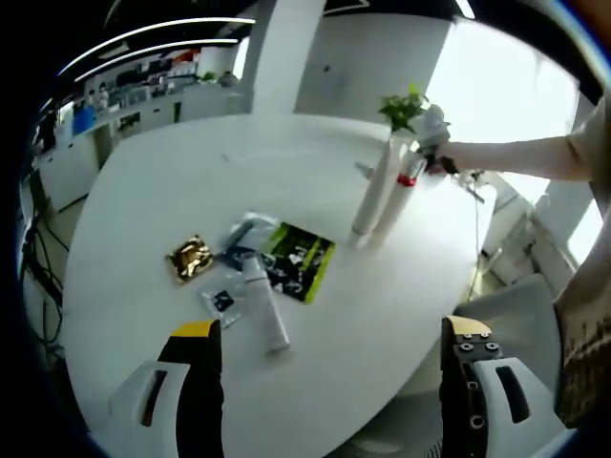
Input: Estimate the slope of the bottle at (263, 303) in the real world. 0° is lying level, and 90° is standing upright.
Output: 1°.
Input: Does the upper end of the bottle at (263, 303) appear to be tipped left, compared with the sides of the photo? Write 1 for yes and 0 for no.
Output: 1
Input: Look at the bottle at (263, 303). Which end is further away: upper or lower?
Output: The upper end.
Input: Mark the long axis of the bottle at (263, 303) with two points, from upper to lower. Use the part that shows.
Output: (249, 255) and (280, 350)
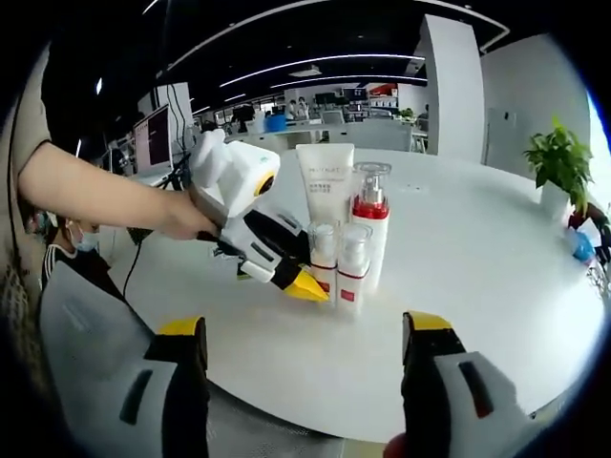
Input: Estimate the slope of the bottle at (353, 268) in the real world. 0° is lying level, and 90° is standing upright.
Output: 81°.
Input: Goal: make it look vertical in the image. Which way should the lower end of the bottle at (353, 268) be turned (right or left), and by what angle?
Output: Turn it 4° right.
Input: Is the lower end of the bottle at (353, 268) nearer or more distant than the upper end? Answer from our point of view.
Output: More distant.
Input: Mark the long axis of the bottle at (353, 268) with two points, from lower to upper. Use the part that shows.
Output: (348, 313) and (355, 224)
